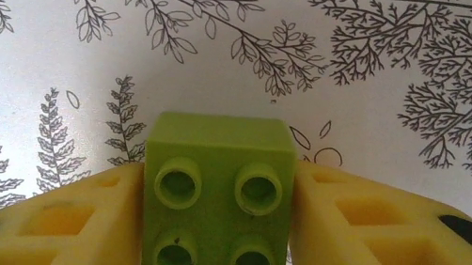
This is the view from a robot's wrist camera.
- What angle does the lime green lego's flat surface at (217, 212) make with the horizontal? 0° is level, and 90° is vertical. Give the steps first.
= Normal (right, down, forward): (0.03, 0.33, -0.94)
Up: (0.02, 0.36, -0.93)
Result: 2 deg
